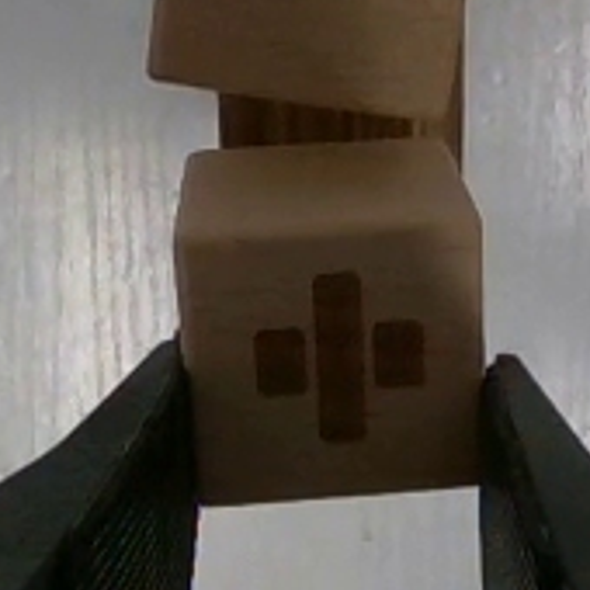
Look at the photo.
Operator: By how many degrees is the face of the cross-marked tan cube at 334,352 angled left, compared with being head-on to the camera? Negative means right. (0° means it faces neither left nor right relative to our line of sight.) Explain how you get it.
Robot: Normal (right, down, forward): [0.02, 0.38, -0.93]
Result: -3
